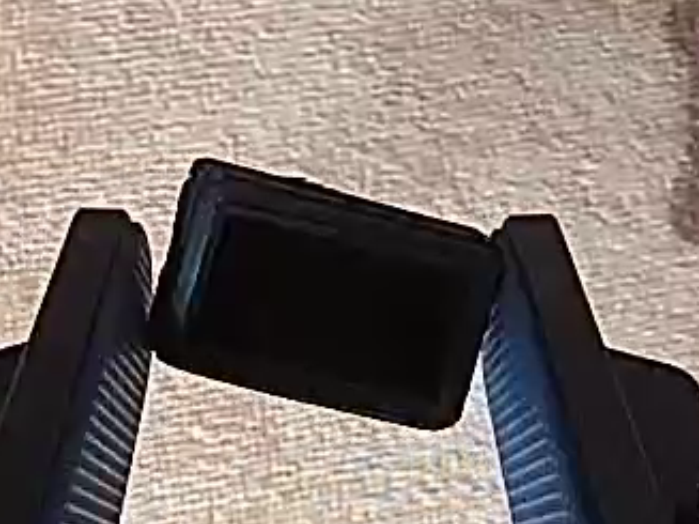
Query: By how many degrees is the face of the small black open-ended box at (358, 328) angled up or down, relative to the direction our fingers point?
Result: down by 5°
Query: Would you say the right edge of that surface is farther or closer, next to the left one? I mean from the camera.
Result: farther
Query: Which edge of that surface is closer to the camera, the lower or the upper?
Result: upper
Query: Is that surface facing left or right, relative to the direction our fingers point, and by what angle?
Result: right by 6°
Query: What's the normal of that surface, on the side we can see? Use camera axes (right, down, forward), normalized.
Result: [0.14, 0.58, -0.80]
